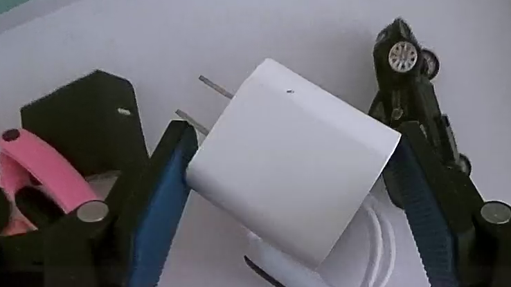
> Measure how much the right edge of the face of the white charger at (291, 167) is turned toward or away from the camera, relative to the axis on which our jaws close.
7 degrees toward the camera.
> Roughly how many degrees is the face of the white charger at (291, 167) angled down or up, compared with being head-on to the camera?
1 degree up.
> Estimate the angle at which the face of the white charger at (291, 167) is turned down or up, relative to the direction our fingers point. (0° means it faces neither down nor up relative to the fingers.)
36 degrees up.
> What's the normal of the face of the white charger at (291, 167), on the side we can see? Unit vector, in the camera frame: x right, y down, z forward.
[-0.19, -0.08, -0.98]
